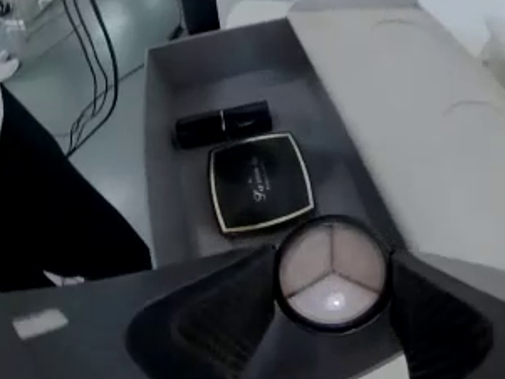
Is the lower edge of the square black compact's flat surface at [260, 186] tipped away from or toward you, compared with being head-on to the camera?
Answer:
toward
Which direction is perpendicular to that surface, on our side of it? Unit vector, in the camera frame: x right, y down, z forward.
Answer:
(-0.15, -0.33, -0.93)
